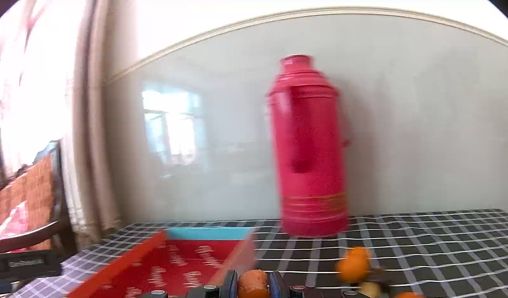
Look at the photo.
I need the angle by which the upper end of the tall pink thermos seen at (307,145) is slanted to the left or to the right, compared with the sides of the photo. Left by 6 degrees
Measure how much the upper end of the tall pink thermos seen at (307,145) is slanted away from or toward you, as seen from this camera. Toward by 2 degrees
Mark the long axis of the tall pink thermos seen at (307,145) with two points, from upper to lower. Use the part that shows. (295,54) and (313,237)
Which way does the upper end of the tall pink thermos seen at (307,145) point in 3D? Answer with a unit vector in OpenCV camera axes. x=-0.12, y=-0.99, z=-0.03
